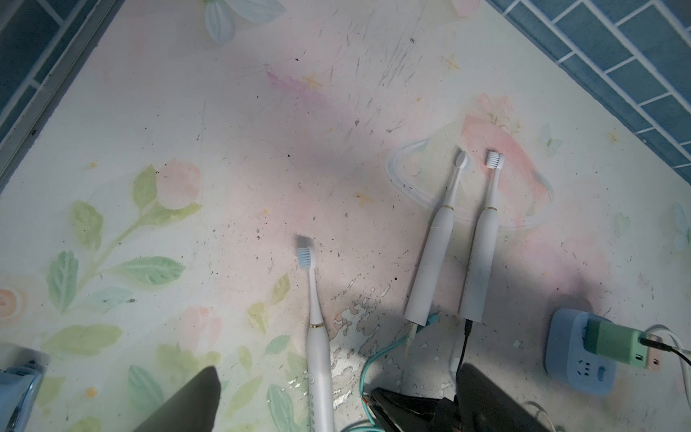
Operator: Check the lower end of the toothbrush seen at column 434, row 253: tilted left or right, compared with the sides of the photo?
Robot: left
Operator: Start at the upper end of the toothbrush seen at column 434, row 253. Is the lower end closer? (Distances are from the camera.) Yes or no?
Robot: yes
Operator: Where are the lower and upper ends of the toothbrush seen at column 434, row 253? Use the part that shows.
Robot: column 404, row 353 and column 464, row 151
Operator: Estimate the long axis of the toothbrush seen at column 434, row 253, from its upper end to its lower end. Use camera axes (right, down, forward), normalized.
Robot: (-0.35, 0.91, -0.21)
